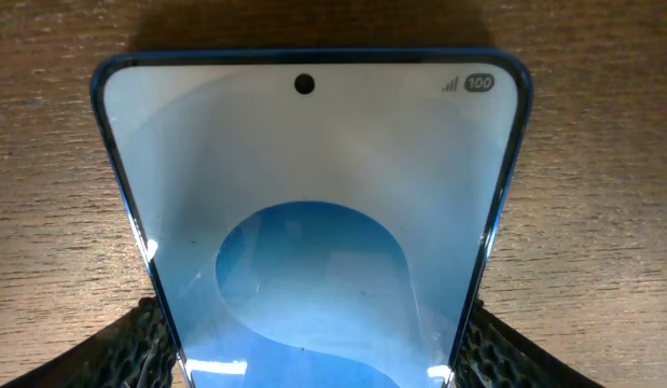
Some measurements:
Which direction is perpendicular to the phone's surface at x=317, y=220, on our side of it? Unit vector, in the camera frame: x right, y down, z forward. [0.01, 0.47, -0.88]
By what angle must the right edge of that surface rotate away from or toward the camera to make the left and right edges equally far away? Turn it away from the camera by 2 deg
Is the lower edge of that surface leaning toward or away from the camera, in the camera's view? Away
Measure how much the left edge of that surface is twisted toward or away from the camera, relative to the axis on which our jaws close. Away by 1 deg
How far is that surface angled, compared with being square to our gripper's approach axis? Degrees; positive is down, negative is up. 2
